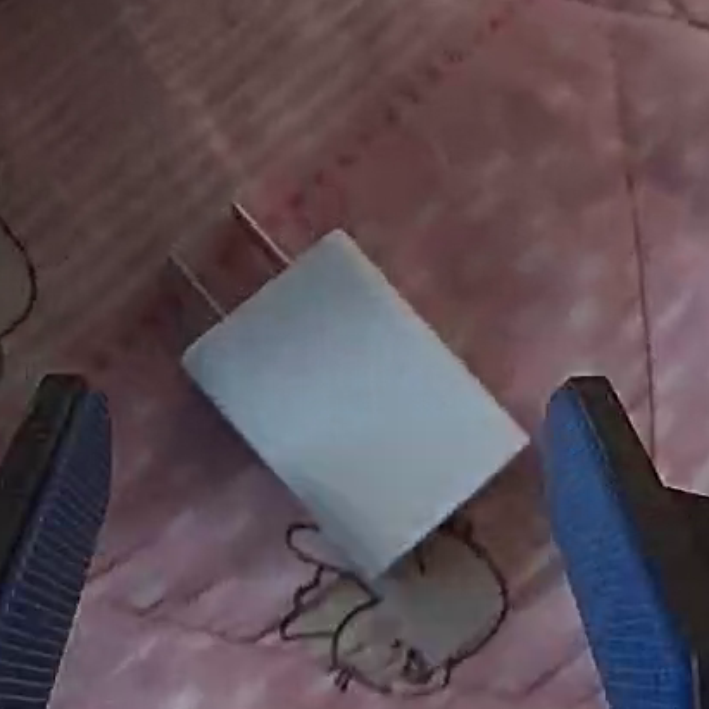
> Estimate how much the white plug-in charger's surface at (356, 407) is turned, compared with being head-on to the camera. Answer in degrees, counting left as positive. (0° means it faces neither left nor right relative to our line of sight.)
0
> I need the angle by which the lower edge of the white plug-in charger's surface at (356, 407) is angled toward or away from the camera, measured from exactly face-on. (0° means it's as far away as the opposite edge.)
toward by 7°
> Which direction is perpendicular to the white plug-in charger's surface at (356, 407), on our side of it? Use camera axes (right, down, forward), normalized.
x=-0.01, y=-0.18, z=-0.98
